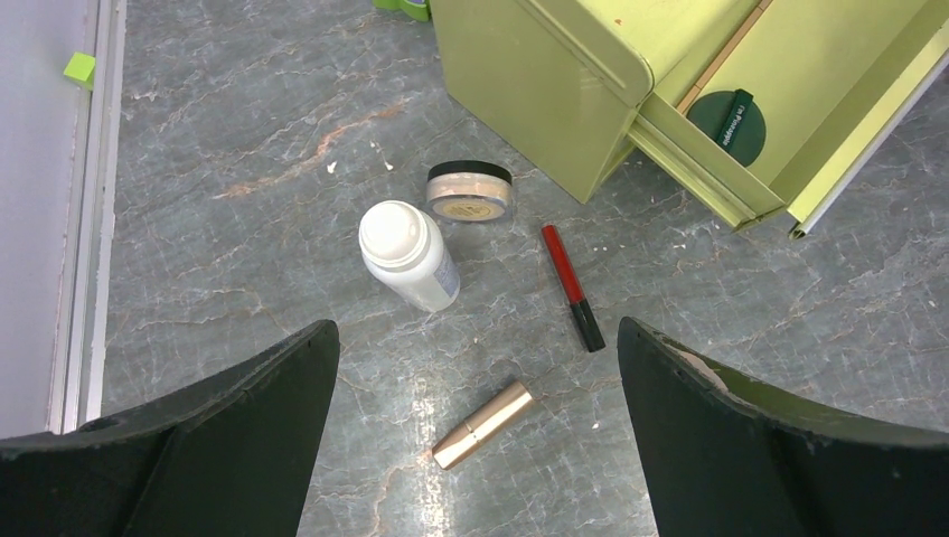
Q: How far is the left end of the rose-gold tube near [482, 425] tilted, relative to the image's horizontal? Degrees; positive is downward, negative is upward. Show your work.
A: Ends: left [436, 461]; right [527, 389]
Result: 38
